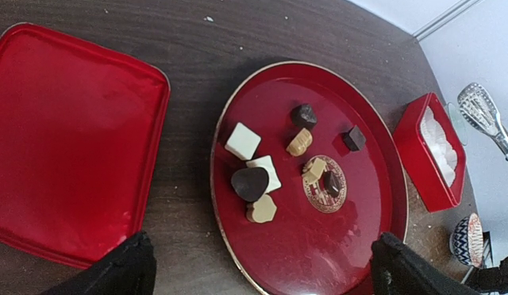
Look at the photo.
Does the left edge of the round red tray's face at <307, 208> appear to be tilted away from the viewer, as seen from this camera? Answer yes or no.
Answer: no
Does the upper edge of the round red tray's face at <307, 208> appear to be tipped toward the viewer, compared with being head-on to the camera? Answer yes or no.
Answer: no
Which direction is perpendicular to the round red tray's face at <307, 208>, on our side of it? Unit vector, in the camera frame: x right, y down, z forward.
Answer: (0.49, -0.29, -0.82)
